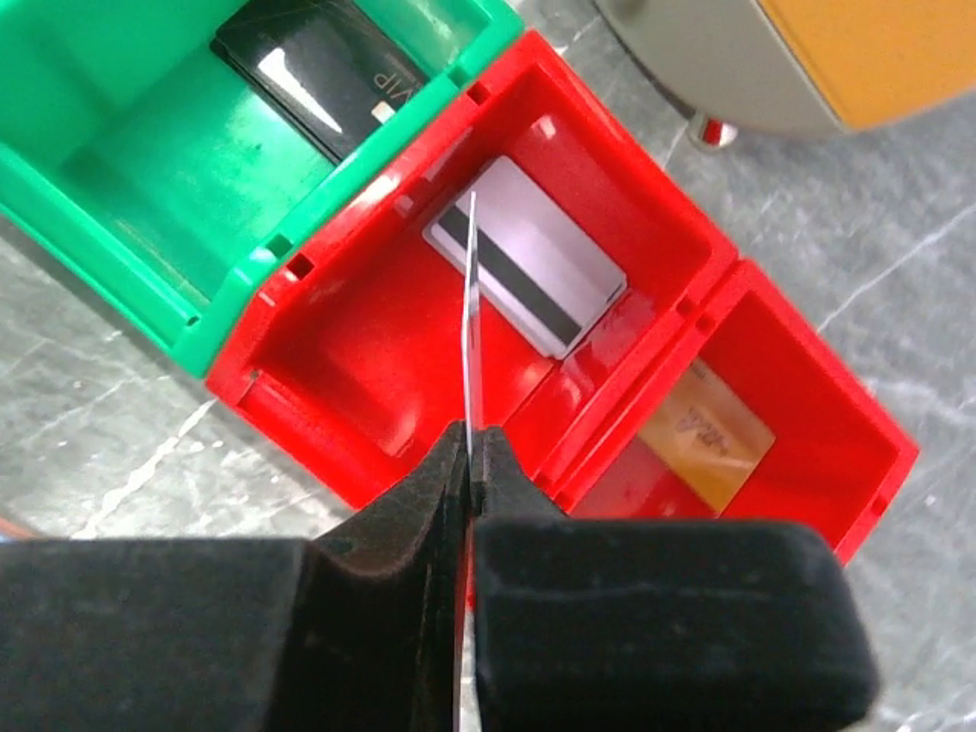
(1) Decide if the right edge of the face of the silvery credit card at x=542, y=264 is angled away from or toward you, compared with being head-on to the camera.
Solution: Away
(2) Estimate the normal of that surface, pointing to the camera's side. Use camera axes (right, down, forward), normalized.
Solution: x=0.17, y=-0.01, z=-0.99
